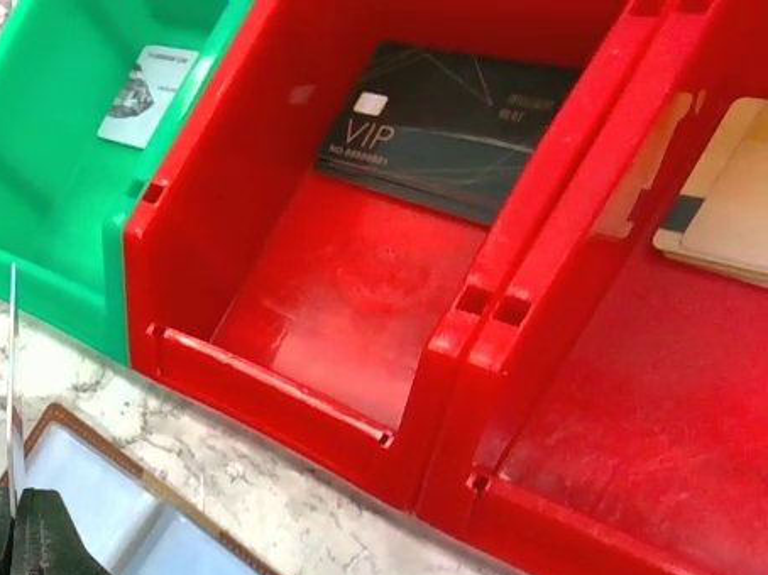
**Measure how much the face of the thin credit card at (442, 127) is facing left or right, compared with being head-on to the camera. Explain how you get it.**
Normal (right, down, forward): (-0.19, -0.35, -0.92)
Result: left by 11 degrees

